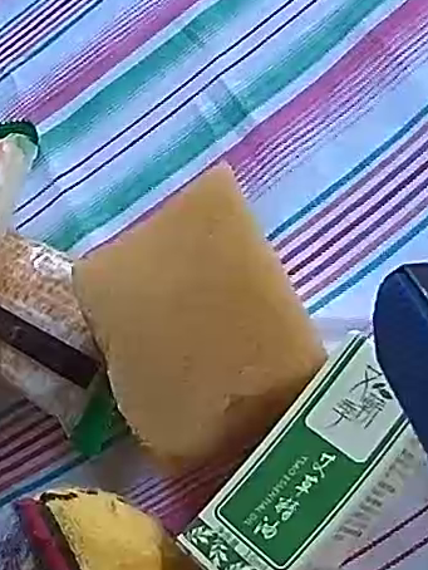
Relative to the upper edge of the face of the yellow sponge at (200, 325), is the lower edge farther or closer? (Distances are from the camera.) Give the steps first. Normal (right, down, forward): (-0.09, -0.27, -0.96)
Result: closer
